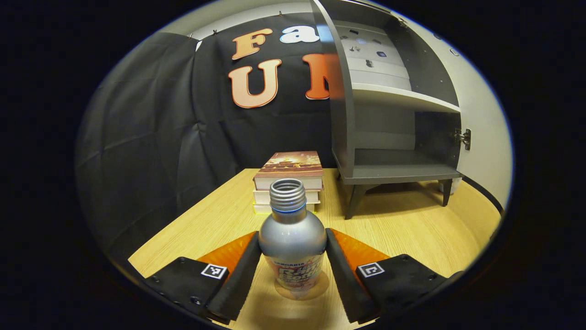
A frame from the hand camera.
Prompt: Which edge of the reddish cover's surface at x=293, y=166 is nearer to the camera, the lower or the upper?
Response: Lower.

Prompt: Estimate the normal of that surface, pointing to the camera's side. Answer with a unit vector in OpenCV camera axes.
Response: (-0.06, -0.93, -0.36)

